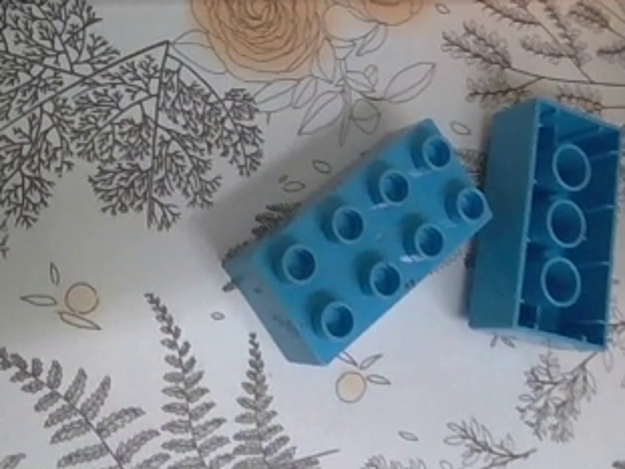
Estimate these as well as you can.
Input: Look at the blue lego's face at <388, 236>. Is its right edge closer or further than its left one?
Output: further
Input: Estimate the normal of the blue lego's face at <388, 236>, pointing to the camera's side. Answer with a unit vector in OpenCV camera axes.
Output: [0.42, -0.11, -0.90]
